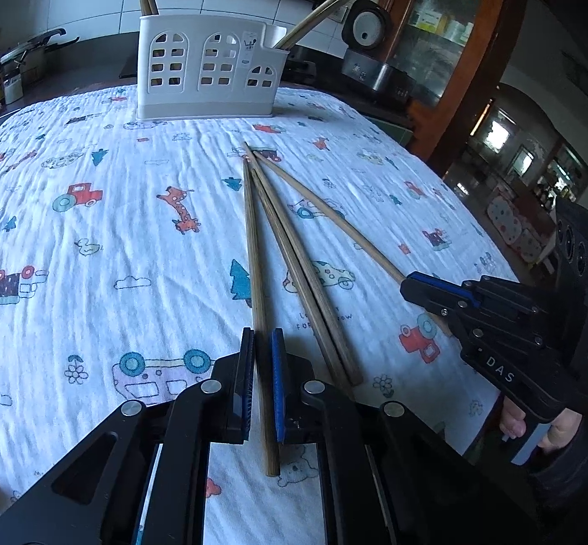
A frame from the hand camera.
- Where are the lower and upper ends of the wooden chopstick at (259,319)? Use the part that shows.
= (273,476) and (247,160)
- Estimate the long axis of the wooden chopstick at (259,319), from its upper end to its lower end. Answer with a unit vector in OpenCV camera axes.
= x=0.15, y=0.82, z=-0.56
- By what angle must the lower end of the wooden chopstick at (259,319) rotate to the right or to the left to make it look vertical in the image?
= Turn it 5° left
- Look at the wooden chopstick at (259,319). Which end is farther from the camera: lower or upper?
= Upper
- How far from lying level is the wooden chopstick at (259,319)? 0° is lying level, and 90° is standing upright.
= 1°
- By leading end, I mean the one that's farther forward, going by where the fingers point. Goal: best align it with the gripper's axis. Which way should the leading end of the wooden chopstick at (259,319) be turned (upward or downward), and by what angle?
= Turn it 39° down
